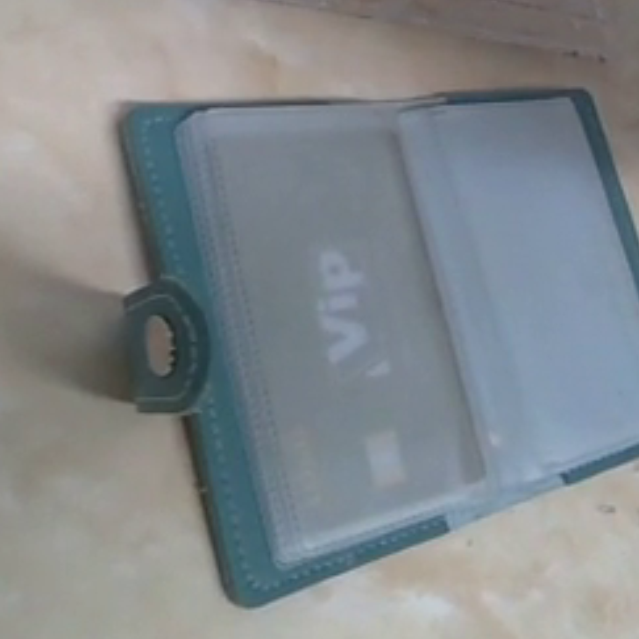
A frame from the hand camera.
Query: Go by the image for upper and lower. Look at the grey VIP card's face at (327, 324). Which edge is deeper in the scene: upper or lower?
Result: upper
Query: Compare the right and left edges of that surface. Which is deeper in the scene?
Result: right
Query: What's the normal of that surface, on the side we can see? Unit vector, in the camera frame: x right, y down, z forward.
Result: (0.55, -0.21, -0.81)
